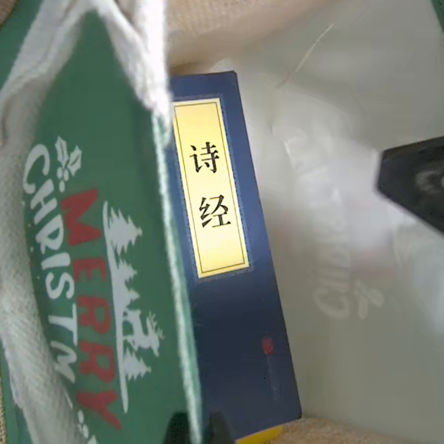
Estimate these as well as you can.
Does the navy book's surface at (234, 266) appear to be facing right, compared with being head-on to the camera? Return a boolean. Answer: true
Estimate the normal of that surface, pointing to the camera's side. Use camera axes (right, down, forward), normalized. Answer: x=0.36, y=-0.08, z=-0.93
